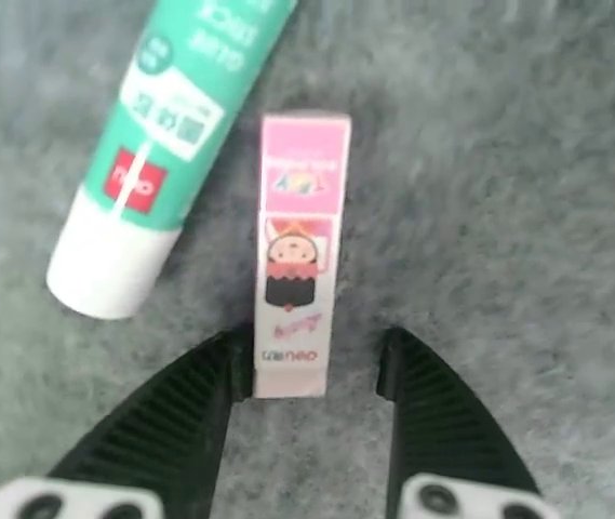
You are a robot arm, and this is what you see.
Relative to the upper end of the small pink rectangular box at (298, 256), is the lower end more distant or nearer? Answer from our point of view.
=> more distant
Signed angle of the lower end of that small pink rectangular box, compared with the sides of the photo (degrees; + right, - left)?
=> -3
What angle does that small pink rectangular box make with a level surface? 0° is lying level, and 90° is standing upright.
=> 2°
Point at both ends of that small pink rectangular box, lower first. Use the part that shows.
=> (289, 400) and (306, 111)
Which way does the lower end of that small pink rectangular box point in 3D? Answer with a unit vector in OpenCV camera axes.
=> x=-0.06, y=0.91, z=0.40
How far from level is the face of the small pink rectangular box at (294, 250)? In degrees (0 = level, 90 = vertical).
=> 3°
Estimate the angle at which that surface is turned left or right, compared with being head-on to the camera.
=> 6° right
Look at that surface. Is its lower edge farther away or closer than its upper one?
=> farther away
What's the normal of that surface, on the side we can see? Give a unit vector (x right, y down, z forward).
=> x=0.11, y=0.41, z=-0.91
